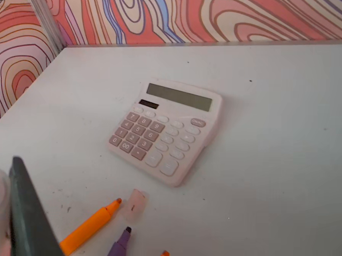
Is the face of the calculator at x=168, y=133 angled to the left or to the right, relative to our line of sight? Left
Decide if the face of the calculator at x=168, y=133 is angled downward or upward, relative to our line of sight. Up
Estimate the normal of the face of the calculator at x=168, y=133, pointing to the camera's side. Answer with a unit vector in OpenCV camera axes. [-0.28, -0.59, -0.75]
